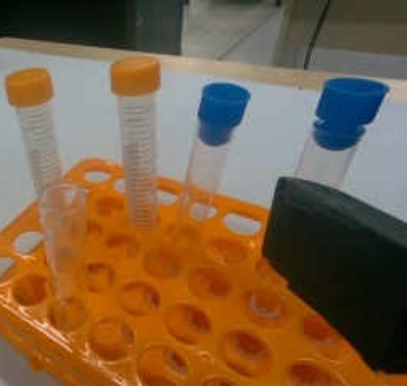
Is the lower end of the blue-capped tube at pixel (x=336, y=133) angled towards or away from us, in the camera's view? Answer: away
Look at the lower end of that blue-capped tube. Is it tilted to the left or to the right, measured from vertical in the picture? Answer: left
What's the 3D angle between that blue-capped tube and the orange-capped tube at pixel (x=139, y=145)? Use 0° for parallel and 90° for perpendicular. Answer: 7 degrees
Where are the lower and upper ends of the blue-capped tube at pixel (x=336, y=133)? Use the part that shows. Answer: (x=315, y=182) and (x=361, y=78)
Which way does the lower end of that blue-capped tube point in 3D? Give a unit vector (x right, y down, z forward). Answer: x=-0.12, y=0.75, z=0.65
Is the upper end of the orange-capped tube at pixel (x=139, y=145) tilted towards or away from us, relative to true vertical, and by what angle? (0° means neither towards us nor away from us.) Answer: away by 5 degrees
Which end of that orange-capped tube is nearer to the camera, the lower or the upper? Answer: upper
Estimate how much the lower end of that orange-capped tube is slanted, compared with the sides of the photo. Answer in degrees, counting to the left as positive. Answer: -4
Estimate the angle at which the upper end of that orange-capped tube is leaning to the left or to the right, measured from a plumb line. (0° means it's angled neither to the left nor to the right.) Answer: left by 3 degrees
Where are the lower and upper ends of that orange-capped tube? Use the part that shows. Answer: (x=144, y=229) and (x=133, y=57)
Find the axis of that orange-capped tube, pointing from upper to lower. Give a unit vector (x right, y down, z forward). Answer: x=-0.04, y=0.81, z=0.59
